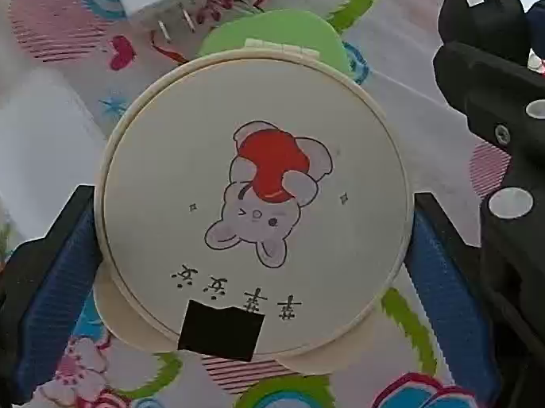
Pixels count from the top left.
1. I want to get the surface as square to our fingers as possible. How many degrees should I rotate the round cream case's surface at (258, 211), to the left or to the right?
turn it left by 2 degrees
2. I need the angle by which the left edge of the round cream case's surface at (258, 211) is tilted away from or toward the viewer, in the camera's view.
toward by 3 degrees
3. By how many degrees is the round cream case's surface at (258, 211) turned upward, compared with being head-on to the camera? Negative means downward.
-9
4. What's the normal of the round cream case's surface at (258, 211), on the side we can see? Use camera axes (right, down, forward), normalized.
x=0.08, y=0.14, z=-0.99
